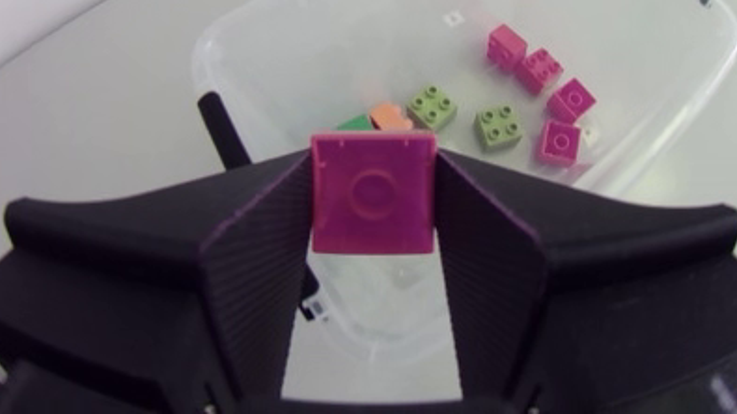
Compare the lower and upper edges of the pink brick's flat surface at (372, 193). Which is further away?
The lower edge.
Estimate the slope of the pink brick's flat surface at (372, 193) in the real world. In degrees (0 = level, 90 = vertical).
32 degrees.
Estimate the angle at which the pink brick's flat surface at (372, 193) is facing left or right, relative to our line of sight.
4 degrees left.
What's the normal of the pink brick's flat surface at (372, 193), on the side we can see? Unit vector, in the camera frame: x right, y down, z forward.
[-0.07, 0.34, -0.94]
